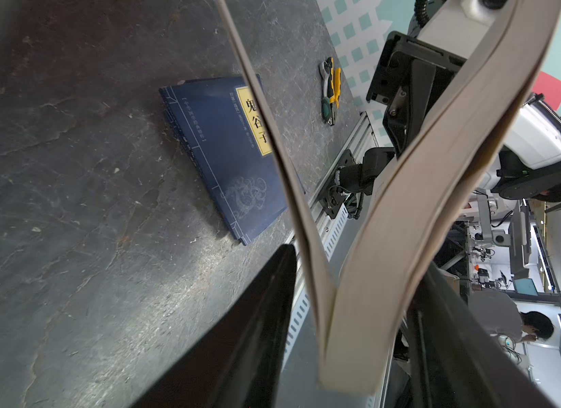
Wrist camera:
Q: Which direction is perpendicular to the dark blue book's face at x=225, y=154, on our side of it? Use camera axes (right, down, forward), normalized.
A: x=0.43, y=0.04, z=-0.90
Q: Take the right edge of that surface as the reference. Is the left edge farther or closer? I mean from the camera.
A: Closer.
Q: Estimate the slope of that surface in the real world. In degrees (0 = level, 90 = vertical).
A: 28°.
